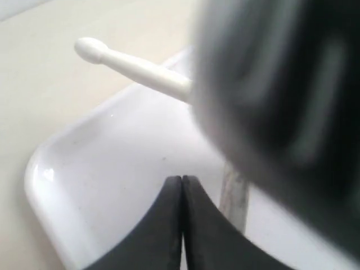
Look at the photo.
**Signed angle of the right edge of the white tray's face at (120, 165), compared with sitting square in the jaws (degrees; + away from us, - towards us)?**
-2

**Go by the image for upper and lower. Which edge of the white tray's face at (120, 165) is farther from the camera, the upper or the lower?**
Upper.

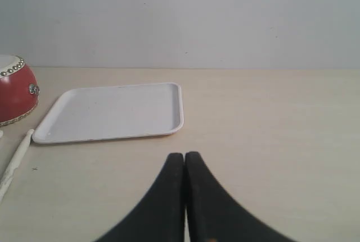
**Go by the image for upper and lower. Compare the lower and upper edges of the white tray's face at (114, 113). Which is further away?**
Upper.

